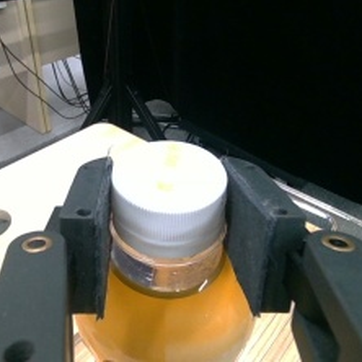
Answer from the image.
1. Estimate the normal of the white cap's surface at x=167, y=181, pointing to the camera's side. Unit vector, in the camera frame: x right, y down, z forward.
[0.10, -0.78, -0.61]
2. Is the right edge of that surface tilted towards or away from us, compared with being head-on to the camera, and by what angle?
7° away
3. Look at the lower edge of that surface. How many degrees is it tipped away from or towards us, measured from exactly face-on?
52° towards
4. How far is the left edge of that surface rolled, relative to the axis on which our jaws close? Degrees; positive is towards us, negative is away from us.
1
